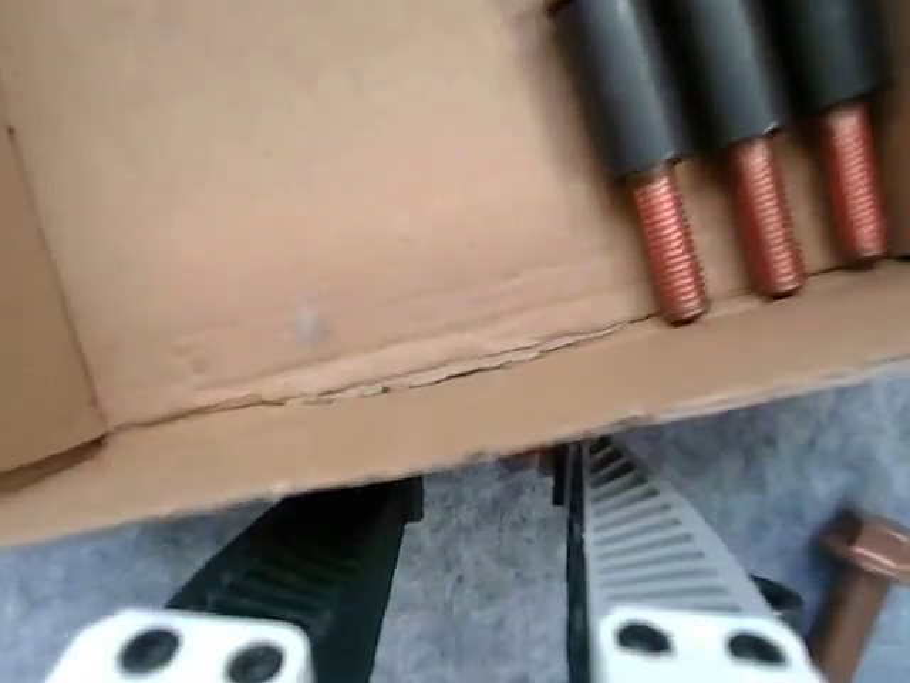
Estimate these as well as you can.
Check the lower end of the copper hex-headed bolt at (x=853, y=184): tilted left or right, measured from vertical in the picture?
Right.

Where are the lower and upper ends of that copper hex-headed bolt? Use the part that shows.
(x=867, y=262) and (x=839, y=105)

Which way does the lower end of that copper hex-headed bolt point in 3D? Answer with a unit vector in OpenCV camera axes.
[0.25, 0.96, 0.12]

